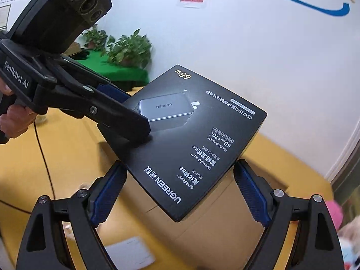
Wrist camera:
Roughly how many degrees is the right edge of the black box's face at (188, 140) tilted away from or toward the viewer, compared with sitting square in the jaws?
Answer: Toward by 5°
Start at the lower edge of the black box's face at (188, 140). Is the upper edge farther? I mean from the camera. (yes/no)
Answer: Yes
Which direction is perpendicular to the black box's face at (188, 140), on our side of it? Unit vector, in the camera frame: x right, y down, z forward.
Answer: [-0.09, -0.46, -0.89]
